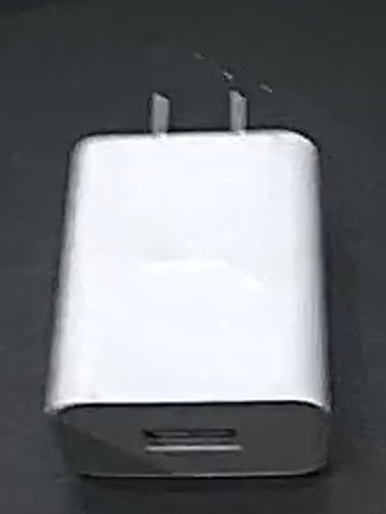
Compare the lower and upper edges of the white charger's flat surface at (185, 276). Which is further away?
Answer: the upper edge
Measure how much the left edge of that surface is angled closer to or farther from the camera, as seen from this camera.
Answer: 5 degrees farther from the camera
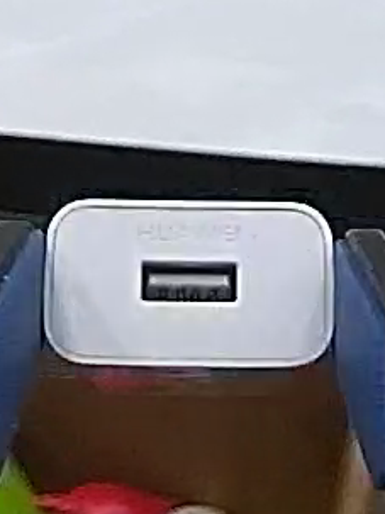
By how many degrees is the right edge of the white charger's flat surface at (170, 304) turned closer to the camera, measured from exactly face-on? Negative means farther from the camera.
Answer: 2
